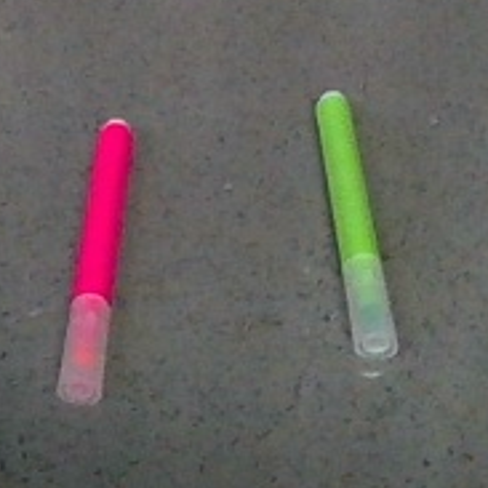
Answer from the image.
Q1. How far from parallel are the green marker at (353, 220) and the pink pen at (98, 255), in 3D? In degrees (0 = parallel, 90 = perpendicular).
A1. 4 degrees

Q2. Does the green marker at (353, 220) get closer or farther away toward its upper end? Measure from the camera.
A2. Farther away

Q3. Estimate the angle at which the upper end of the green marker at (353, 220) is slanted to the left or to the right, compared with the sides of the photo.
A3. 11 degrees to the left

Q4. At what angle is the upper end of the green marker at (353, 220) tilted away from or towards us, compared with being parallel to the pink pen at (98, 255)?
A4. 1 degree away from us

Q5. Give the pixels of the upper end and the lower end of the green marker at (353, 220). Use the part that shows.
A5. (329, 91) and (379, 359)

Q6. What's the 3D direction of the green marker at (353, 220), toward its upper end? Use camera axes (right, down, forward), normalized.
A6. (-0.04, -0.76, 0.65)

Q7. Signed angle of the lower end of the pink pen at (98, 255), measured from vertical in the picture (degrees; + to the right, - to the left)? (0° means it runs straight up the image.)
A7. -9

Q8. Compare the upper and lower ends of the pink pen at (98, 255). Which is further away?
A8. The upper end

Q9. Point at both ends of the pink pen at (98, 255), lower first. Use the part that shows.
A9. (76, 403) and (119, 118)

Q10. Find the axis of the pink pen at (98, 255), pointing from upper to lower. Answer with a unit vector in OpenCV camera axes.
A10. (-0.03, 0.78, -0.63)

